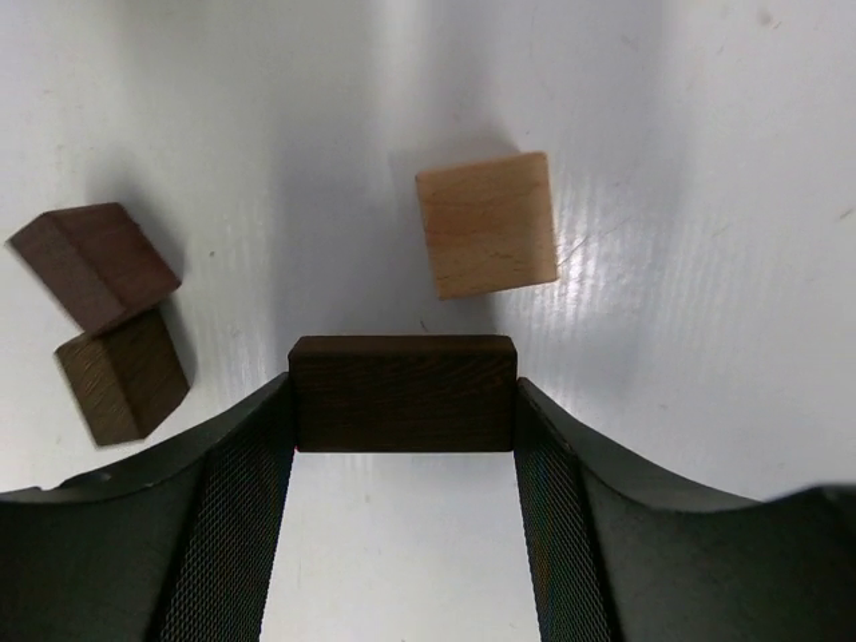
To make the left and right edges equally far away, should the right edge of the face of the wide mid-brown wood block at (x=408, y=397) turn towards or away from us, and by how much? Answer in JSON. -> {"turn": "away", "degrees": 4}
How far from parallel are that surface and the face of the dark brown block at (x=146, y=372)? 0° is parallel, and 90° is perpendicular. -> 87 deg
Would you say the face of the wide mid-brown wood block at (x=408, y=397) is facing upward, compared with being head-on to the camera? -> no
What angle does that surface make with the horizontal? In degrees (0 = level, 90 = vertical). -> 6 deg
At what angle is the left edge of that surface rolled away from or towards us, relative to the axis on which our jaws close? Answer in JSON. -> {"direction": "away", "degrees": 1}
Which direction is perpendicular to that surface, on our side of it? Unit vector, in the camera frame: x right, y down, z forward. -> (-0.03, 0.20, -0.98)
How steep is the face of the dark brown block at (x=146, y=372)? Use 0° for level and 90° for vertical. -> 87 deg
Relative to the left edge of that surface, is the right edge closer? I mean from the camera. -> no
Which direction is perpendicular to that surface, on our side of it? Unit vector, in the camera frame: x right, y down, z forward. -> (0.98, -0.18, -0.11)
